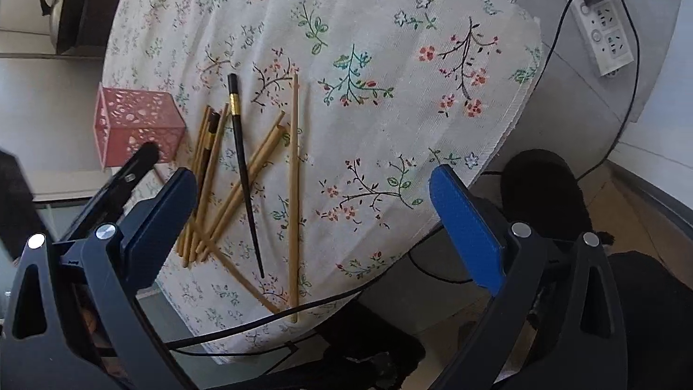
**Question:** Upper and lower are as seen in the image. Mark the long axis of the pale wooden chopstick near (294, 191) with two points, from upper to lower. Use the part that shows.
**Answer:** (295, 73) and (294, 308)

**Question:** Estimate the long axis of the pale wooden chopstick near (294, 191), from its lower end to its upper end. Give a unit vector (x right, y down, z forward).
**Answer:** [0.03, -0.95, -0.31]

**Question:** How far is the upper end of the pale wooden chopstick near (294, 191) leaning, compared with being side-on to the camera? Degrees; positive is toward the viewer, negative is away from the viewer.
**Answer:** 21

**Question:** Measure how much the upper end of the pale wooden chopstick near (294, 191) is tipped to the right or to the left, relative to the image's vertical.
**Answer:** 0 degrees

